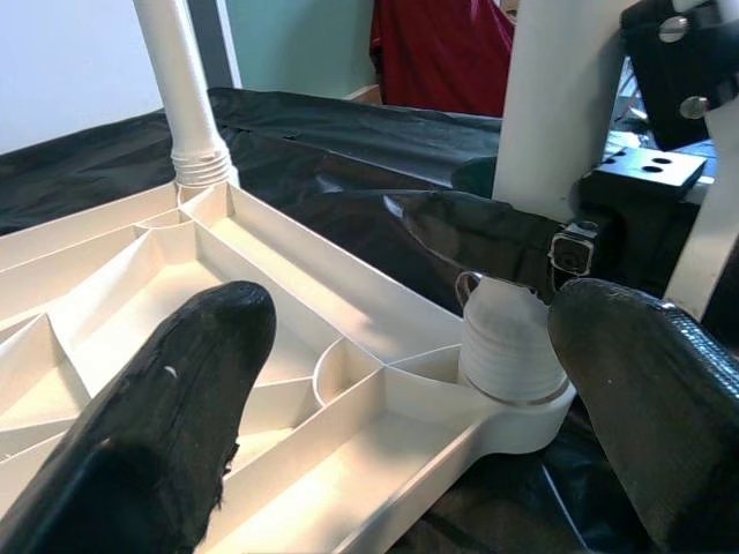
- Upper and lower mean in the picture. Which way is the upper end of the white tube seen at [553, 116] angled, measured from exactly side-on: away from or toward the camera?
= Toward.
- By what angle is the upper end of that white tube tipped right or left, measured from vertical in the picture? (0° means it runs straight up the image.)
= Right by 13°.
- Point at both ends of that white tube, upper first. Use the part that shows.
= [579, 0] and [530, 216]
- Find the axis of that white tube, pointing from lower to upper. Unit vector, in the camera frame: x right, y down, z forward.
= x=0.03, y=-0.85, z=-0.53
